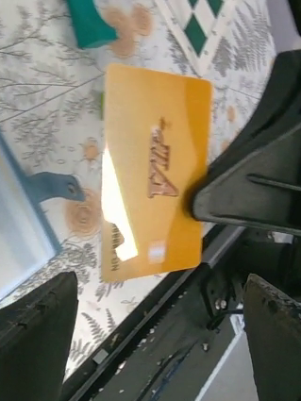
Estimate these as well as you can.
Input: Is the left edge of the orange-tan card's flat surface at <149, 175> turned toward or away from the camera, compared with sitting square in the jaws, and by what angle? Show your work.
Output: Normal (right, down, forward): (0.52, 0.15, -0.84)
Line between the fingertips: (1.00, 0.00, -0.03)
Result: toward the camera by 33 degrees
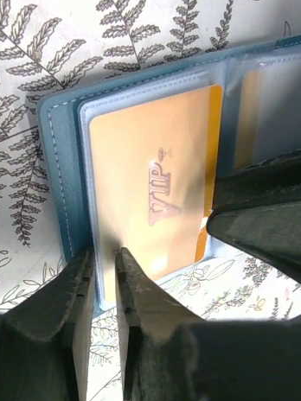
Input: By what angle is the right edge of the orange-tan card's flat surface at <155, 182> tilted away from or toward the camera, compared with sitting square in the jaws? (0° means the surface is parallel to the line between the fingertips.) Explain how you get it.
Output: Normal (right, down, forward): (0.53, 0.45, -0.72)
Line between the fingertips: (0.99, 0.00, 0.11)
Result: away from the camera by 27 degrees
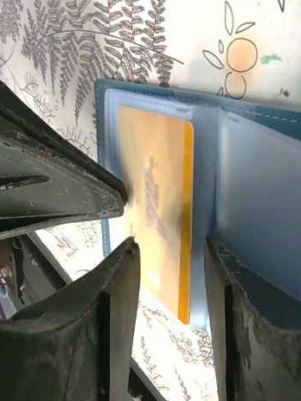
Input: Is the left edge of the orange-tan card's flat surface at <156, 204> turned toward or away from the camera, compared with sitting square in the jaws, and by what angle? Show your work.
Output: Normal (right, down, forward): (-0.81, 0.22, -0.54)
Line between the fingertips: (1.00, -0.01, -0.07)
Result: away from the camera by 51 degrees
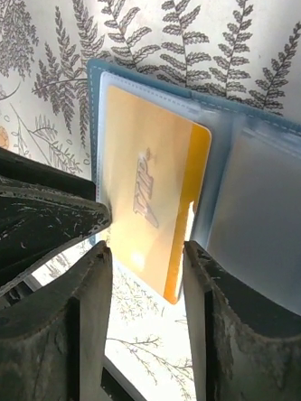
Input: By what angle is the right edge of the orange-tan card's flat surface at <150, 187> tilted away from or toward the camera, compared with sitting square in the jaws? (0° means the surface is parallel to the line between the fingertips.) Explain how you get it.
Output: Normal (right, down, forward): (-0.67, 0.31, -0.67)
Line between the fingertips: (1.00, -0.01, -0.01)
Result: toward the camera by 42 degrees
